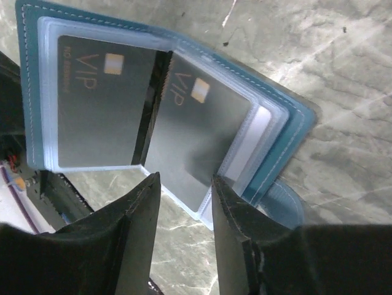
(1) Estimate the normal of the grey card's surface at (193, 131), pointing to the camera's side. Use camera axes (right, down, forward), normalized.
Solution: x=-0.57, y=0.35, z=-0.74
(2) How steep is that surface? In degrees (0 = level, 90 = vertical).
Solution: 2°.
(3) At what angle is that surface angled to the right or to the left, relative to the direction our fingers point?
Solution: 37° left.
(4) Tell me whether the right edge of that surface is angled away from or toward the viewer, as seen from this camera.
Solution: Toward.
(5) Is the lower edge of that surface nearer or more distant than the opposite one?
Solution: More distant.
